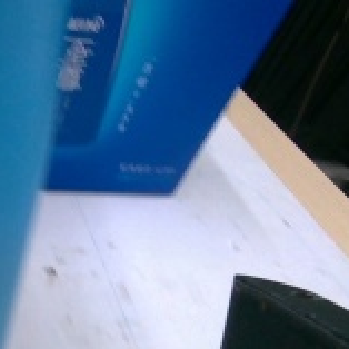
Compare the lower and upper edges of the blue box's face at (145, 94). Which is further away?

the lower edge

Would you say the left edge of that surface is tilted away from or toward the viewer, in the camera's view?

toward the viewer

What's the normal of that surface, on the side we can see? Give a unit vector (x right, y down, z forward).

x=0.38, y=0.63, z=-0.67

